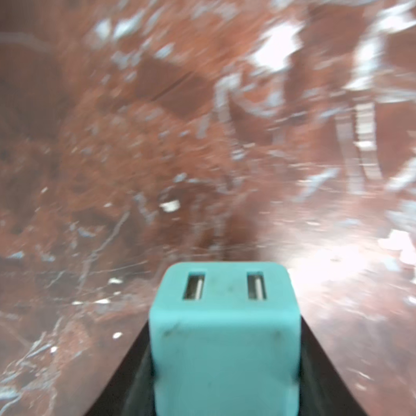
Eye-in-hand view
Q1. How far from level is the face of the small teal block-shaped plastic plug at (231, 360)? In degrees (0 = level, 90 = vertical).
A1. 3°

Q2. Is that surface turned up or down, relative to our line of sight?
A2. Down

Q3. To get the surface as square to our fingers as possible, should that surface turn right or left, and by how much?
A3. Turn it right by 1°

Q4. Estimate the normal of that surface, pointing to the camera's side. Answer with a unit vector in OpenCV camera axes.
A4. (-0.09, 0.24, -0.97)

